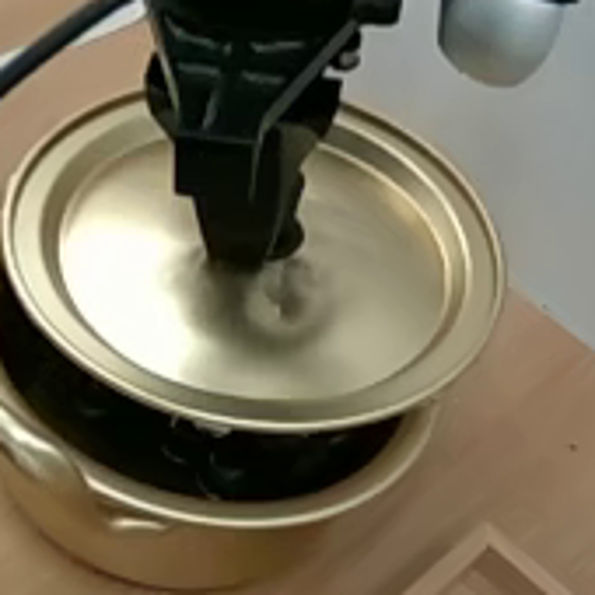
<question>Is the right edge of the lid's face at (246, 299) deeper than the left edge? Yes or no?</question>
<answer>Yes.</answer>
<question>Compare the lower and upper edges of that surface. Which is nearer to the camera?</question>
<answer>Lower.</answer>
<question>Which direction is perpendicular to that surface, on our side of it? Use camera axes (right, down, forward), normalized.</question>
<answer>[0.25, -0.68, -0.69]</answer>
